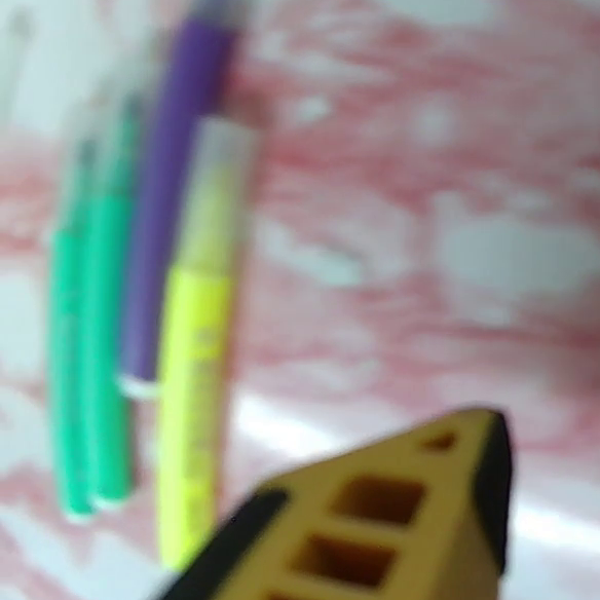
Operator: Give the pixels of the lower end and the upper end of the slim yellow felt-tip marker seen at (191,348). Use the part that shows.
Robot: (186,570) and (231,121)
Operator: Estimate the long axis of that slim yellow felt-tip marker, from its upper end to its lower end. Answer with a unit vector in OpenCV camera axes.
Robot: x=-0.21, y=0.95, z=0.24
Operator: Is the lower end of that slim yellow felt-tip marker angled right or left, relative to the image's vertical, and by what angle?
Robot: left by 6 degrees
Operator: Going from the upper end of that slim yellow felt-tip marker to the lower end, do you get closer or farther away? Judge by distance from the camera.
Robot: farther away
